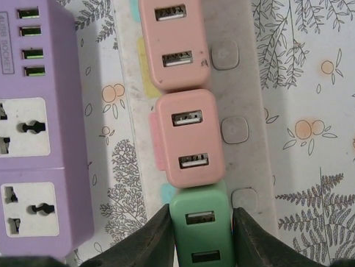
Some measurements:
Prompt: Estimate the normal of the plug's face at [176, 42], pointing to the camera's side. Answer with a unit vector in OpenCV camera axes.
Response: x=-0.11, y=-0.02, z=-0.99

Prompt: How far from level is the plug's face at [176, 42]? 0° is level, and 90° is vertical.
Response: 1°

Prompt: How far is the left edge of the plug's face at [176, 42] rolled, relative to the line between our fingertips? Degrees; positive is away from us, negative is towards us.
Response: 0

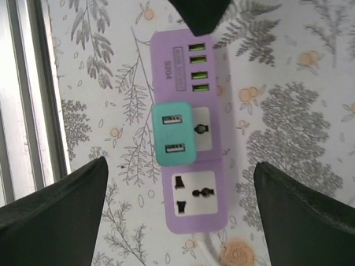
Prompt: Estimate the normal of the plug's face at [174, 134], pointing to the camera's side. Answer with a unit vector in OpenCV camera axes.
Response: x=0.00, y=0.03, z=-1.00

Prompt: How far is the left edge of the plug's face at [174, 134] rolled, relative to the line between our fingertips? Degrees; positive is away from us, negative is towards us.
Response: -1

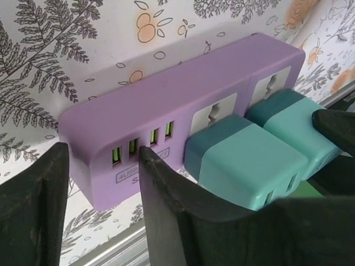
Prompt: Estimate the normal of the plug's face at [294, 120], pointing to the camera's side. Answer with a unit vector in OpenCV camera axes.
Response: x=0.12, y=-0.69, z=-0.72

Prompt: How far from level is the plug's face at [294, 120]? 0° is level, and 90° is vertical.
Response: 85°

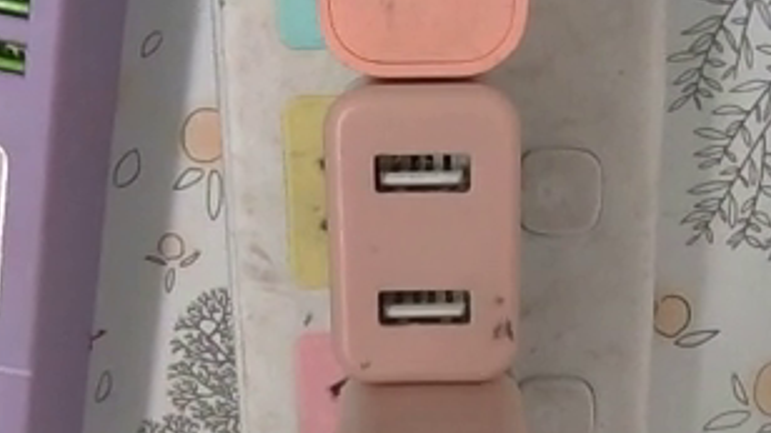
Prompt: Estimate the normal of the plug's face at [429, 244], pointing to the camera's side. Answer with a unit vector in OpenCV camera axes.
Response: x=-0.06, y=0.11, z=-0.99

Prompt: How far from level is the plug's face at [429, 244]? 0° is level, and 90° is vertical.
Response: 2°

